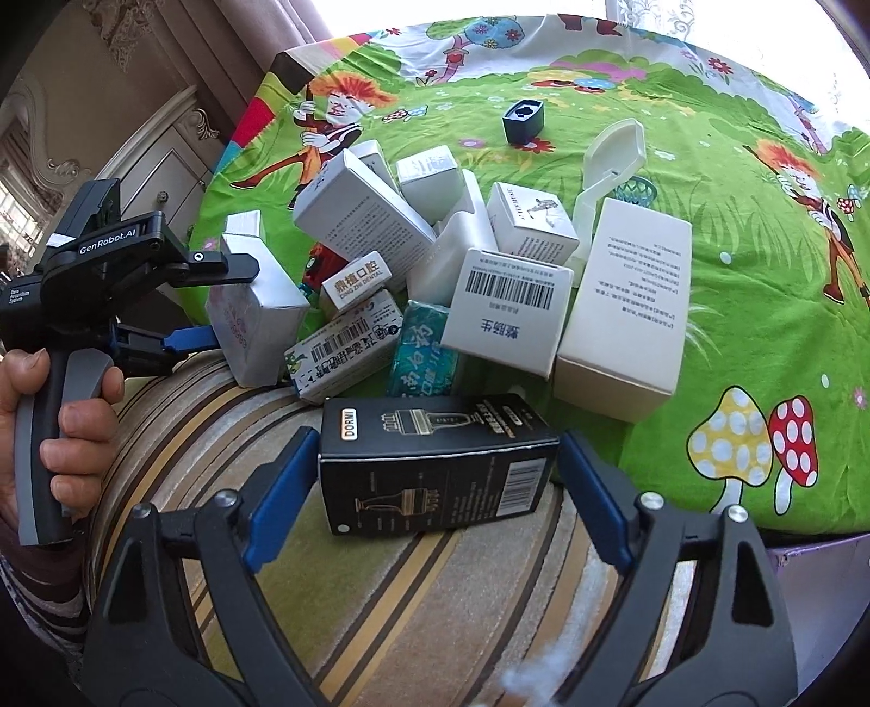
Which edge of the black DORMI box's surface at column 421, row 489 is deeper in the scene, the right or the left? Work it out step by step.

Normal (right, down, forward): (0.18, 0.33, -0.93)
Result: the right edge

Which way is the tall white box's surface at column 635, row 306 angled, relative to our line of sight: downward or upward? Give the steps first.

Normal (right, down, forward): (-0.27, -0.39, -0.88)
Result: upward

